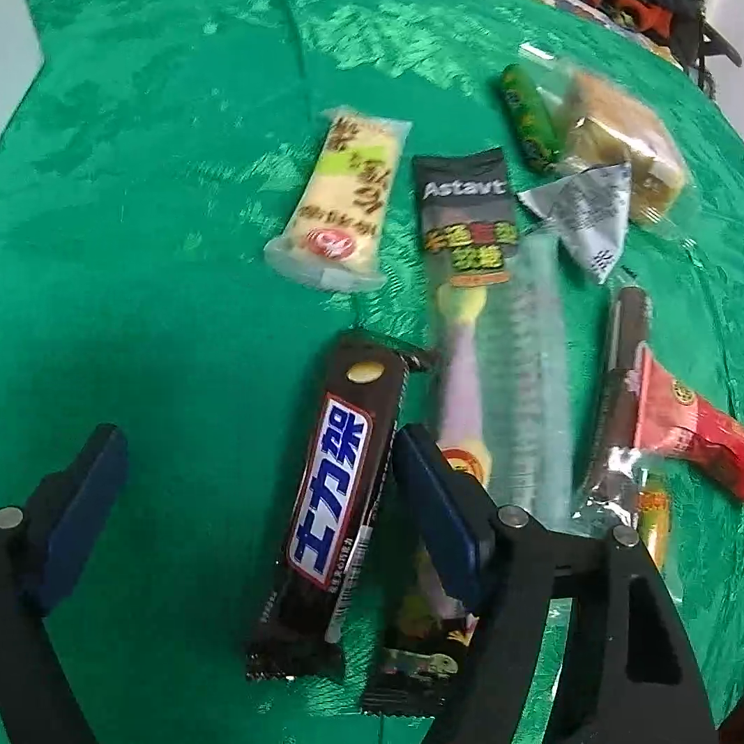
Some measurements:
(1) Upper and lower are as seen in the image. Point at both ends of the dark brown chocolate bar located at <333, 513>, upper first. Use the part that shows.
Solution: <373, 333> and <278, 686>
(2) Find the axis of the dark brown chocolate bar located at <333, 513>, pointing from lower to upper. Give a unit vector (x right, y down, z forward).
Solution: [0.18, -0.94, 0.29]
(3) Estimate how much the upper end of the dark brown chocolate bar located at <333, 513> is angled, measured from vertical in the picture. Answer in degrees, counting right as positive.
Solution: 15
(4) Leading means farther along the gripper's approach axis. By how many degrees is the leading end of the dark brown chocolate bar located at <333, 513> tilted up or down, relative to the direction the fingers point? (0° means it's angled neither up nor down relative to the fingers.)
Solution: 54° up.
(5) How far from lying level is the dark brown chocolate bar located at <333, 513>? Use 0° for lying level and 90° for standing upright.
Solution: 5°.
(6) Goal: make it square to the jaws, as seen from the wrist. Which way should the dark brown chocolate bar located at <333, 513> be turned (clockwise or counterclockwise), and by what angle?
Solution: Turn it 18° counterclockwise.
